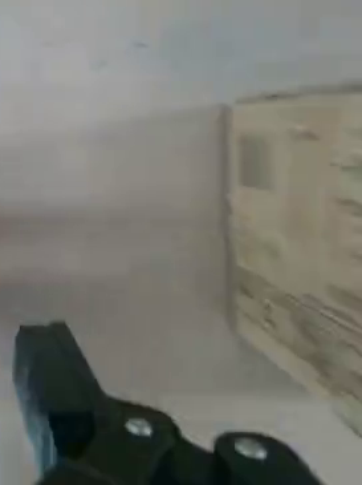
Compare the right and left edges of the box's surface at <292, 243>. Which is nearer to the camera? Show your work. Normal (right, down, forward): (-0.94, 0.08, -0.32)
Result: Right
